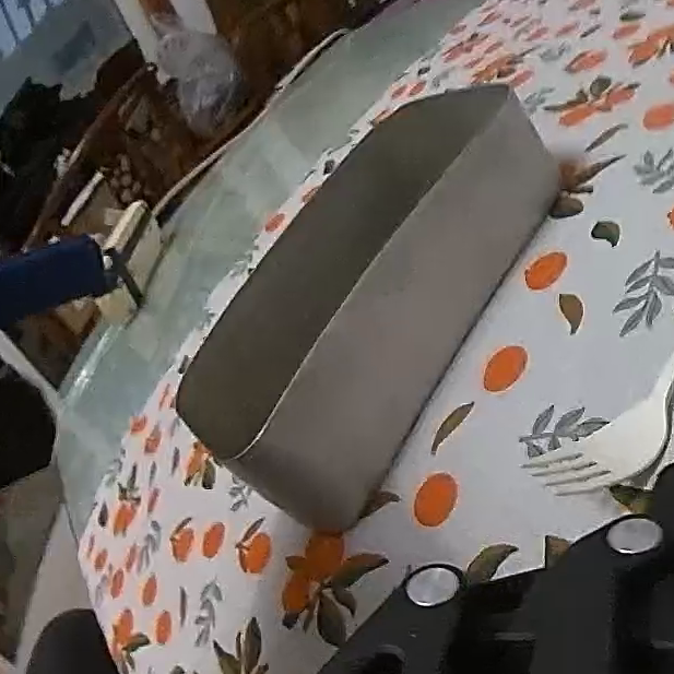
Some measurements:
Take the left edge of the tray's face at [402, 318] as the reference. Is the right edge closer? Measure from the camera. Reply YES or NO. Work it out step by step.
Normal (right, down, forward): [0.47, 0.14, -0.87]
Result: NO

